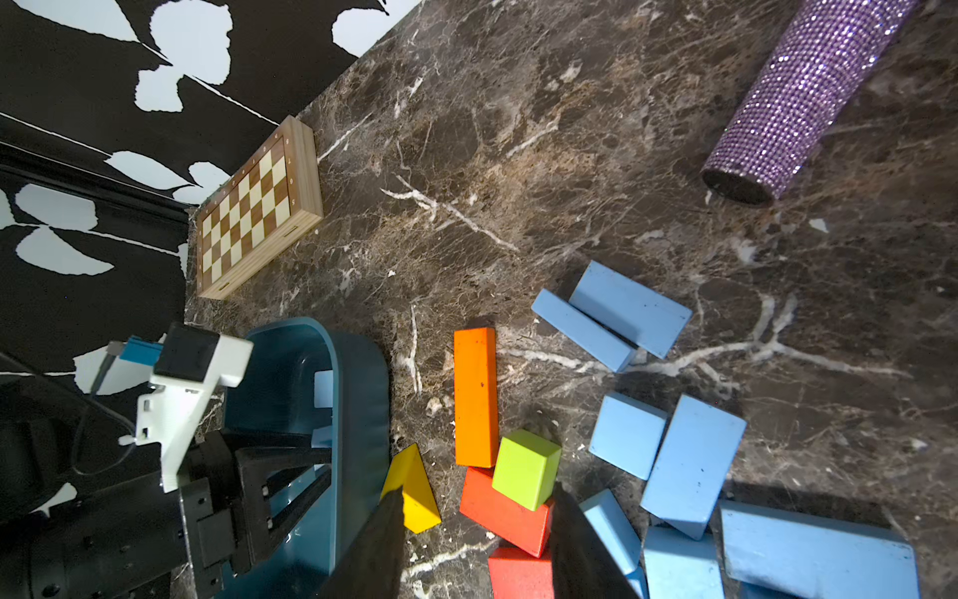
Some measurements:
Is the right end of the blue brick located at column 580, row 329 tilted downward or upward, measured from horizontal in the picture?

down

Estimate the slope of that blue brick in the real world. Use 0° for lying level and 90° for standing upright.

0 degrees

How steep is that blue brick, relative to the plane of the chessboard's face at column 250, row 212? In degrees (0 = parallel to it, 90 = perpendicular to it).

1 degree

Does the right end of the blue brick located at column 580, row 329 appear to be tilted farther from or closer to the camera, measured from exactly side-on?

closer

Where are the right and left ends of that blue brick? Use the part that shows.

column 627, row 364 and column 537, row 297

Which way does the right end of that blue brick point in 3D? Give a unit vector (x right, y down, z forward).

[0.68, 0.54, -0.50]

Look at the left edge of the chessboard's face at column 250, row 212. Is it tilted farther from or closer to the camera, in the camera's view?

farther

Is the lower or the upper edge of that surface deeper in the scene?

upper

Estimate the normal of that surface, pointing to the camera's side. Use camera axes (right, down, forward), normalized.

[-0.50, -0.14, -0.86]

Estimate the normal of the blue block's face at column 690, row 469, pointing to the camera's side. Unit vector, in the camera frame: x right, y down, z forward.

[-0.51, -0.15, -0.84]

